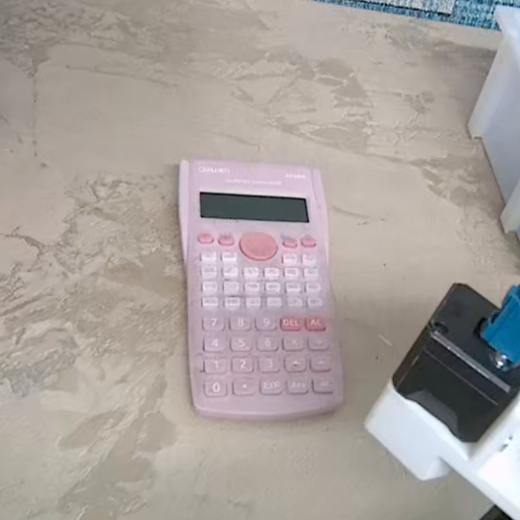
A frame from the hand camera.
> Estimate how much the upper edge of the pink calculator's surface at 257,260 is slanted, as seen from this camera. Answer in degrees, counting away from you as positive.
39
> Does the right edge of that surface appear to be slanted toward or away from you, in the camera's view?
away from me
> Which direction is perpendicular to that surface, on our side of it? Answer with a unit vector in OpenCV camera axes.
[0.12, -0.63, -0.77]
